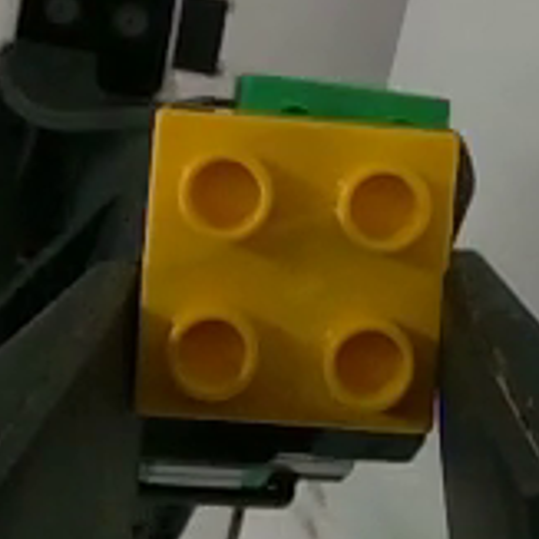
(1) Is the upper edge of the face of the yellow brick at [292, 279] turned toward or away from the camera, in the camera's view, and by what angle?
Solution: 6 degrees toward.
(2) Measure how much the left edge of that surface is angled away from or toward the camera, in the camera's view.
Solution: 0 degrees.
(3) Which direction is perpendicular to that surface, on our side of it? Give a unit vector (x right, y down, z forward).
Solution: (-0.02, 0.09, -1.00)
